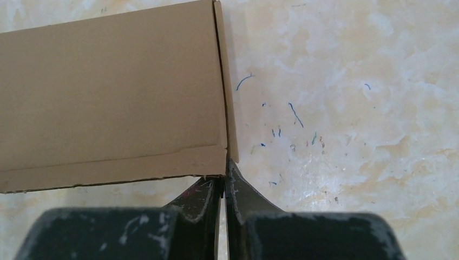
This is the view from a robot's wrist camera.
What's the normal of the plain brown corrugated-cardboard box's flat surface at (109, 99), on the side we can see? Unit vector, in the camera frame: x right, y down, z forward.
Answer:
x=-0.10, y=-0.27, z=-0.96
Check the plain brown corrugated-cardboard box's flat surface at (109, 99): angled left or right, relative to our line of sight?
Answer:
Left
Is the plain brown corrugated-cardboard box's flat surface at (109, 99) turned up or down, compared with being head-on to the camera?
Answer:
Up
